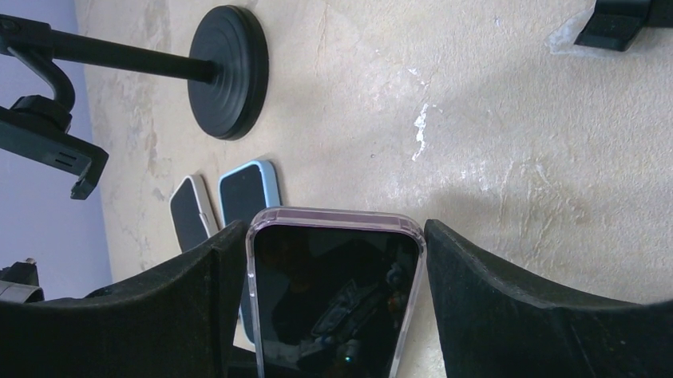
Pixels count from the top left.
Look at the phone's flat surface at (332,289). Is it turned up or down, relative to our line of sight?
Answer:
down
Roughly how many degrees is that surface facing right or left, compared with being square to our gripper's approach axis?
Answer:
0 degrees
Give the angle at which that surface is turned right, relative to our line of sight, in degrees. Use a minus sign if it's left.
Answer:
-1
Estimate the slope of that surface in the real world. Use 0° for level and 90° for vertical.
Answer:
46 degrees
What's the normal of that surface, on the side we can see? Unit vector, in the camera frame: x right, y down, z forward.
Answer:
[-0.01, 0.40, -0.92]
